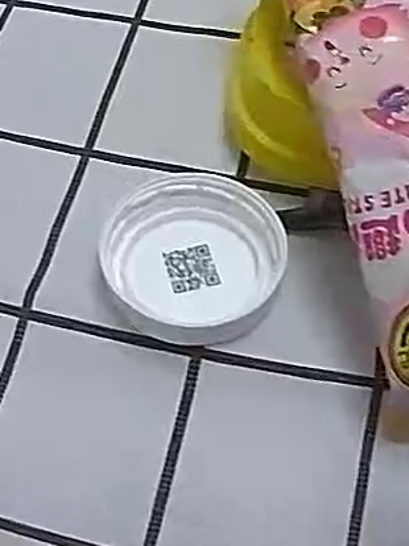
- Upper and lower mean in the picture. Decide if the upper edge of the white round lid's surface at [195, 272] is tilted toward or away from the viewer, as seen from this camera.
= away from the viewer
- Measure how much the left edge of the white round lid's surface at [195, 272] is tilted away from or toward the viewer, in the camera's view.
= 0°
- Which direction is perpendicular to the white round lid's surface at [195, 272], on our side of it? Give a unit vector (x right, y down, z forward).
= x=0.02, y=-0.50, z=-0.87
